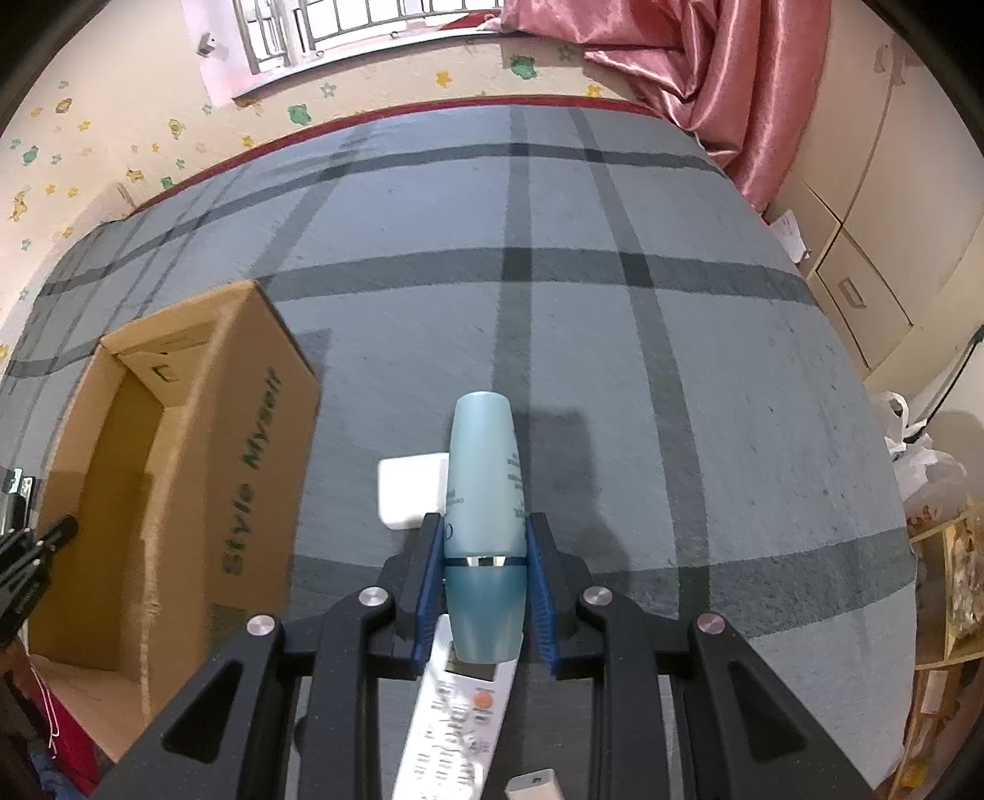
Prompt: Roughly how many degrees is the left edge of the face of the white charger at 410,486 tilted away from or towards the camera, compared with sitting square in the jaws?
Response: 4° away from the camera

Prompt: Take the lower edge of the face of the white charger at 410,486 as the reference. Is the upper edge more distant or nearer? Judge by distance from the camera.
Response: More distant

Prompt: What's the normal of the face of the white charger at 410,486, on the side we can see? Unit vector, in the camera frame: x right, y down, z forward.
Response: x=-0.05, y=-0.50, z=-0.87

